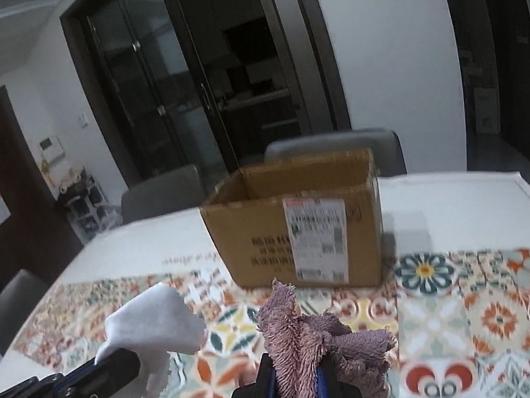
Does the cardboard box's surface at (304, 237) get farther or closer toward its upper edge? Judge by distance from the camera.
closer
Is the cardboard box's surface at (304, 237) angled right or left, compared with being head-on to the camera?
left
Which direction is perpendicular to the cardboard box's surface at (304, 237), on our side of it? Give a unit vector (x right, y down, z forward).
x=-0.33, y=0.48, z=-0.81
